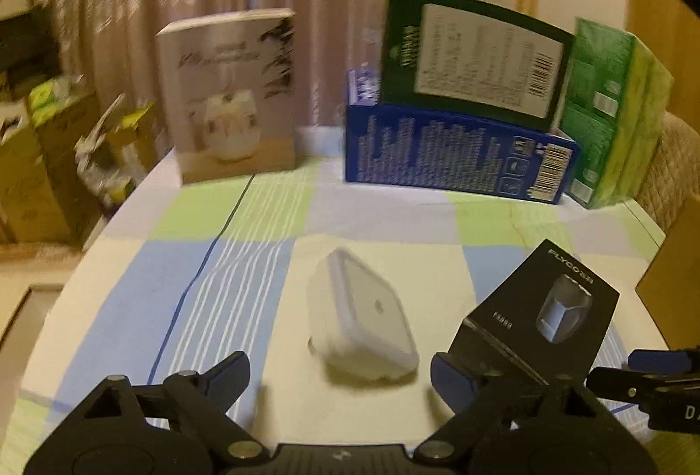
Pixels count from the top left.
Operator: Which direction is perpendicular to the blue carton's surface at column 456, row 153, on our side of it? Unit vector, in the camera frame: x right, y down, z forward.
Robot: (0.01, 0.60, -0.80)
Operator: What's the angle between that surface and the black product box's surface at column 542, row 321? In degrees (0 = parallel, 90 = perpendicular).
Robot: 87 deg
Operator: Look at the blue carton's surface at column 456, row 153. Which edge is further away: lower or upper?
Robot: The lower edge
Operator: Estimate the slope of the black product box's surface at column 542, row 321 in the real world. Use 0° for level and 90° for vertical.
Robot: 1 deg
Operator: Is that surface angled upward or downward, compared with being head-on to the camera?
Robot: Up
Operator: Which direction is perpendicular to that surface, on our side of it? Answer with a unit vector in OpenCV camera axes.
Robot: (0.06, -0.77, -0.64)
